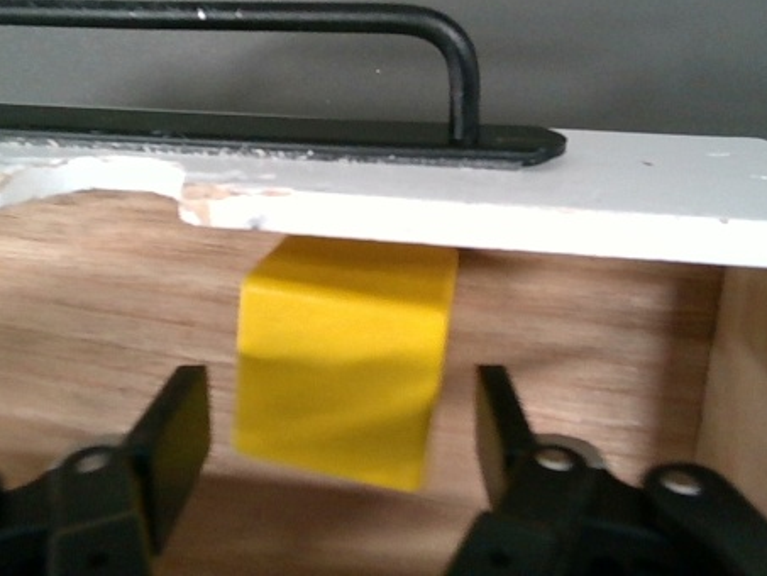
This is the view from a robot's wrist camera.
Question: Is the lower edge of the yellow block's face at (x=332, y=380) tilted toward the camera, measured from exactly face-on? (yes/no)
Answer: no

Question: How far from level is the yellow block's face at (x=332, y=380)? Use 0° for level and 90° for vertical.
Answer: 4°

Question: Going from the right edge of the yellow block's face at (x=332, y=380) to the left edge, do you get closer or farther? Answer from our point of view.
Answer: farther

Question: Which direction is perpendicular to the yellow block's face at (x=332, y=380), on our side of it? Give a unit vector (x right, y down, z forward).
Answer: (-0.13, 0.37, -0.92)

